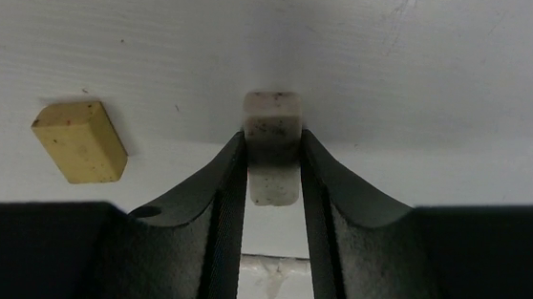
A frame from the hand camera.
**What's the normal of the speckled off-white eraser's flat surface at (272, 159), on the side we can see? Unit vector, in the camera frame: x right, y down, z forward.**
(0.01, 0.71, -0.71)

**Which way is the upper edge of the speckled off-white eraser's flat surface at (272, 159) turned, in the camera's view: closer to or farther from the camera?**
Closer

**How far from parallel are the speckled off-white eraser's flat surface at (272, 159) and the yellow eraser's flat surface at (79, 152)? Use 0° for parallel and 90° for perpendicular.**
2°

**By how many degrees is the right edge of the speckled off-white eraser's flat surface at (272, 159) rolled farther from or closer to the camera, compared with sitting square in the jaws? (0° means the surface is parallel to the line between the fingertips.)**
2° farther

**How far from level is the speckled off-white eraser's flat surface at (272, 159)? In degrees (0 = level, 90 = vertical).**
4°

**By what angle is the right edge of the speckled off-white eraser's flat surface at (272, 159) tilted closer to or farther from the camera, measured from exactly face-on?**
2° farther

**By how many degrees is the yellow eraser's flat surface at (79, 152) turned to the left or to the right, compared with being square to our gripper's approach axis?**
3° right

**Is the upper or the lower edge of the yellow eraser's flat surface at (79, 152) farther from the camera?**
Lower

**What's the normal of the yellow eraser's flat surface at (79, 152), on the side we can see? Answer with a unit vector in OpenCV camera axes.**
(0.03, 0.72, -0.69)

